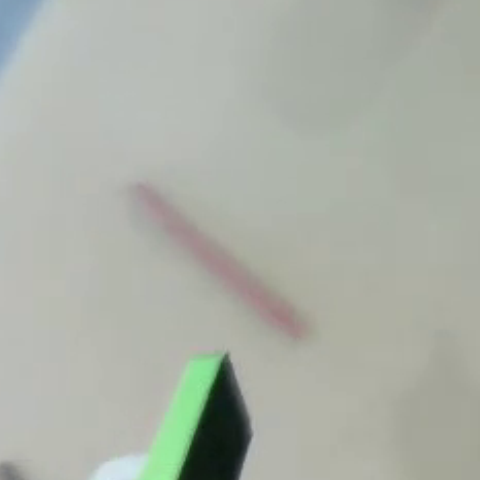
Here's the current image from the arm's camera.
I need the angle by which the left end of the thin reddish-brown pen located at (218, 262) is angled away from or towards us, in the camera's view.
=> Away by 31 degrees
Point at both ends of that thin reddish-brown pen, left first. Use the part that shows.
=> (133, 185) and (306, 336)
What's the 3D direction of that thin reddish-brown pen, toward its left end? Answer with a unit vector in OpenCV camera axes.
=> (-0.67, -0.55, 0.50)
